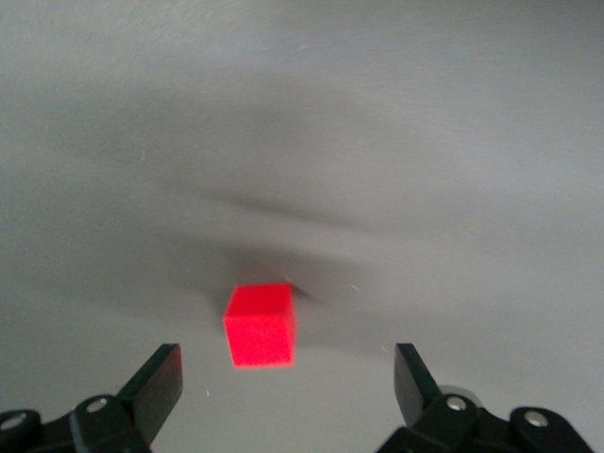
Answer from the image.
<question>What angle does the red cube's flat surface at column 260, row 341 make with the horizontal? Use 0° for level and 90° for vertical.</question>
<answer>2°</answer>
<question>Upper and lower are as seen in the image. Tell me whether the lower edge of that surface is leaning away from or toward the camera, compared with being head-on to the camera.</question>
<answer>away from the camera</answer>
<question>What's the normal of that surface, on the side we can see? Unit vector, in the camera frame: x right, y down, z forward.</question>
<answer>(-0.02, 0.31, -0.95)</answer>
